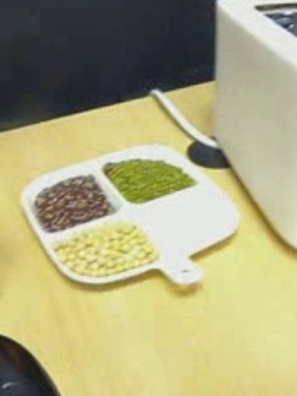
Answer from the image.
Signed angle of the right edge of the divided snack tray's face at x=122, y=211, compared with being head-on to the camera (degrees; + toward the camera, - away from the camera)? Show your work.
Normal (right, down, forward): (-0.04, -0.78, -0.62)
Result: 5
